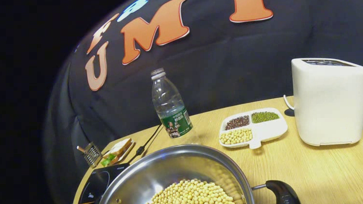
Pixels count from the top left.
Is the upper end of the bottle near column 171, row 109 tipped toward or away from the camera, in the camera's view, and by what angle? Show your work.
Ends: upper column 157, row 69; lower column 190, row 148
Axis, lower to upper (right, down, forward): (-0.37, -0.93, -0.04)
Result: Toward by 4°.

